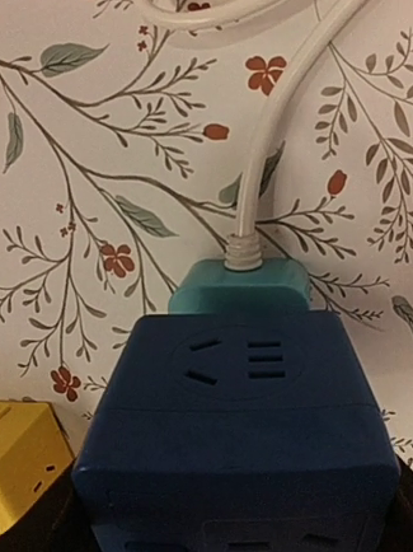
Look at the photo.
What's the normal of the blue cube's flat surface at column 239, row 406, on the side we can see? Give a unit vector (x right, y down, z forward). [-0.05, -0.91, -0.41]
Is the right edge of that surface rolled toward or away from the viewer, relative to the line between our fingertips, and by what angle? 0°.
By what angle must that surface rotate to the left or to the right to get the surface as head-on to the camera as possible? Turn it 2° right.
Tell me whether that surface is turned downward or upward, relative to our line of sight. Up.
